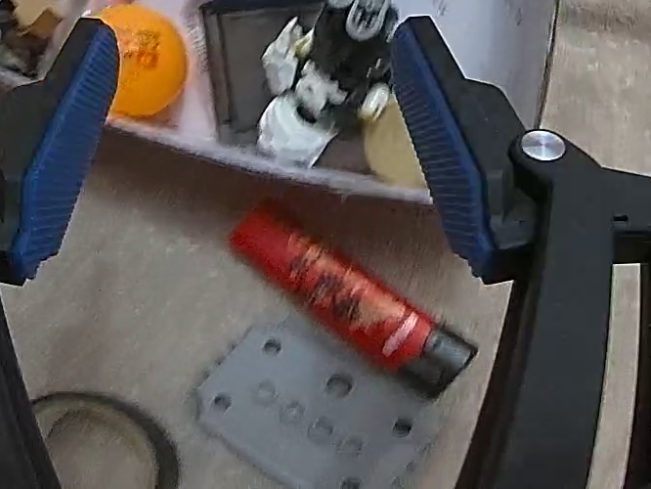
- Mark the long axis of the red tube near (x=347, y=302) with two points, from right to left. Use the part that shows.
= (x=458, y=376) and (x=241, y=219)
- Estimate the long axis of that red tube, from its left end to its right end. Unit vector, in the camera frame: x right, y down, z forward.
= [0.76, 0.61, -0.21]
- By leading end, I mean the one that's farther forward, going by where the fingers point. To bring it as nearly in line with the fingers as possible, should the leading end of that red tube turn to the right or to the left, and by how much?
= turn it 46° right
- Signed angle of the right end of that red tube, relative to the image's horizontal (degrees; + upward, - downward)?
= -36
